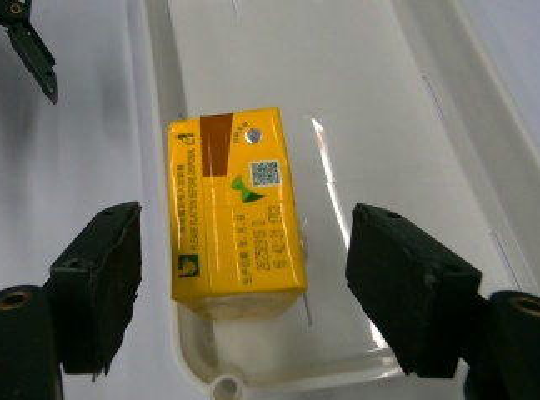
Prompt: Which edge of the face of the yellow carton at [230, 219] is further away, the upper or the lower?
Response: Upper.

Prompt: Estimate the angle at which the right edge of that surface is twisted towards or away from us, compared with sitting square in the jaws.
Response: Towards by 6°.

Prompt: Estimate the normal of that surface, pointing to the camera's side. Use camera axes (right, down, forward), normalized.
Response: [0.06, -0.38, -0.92]

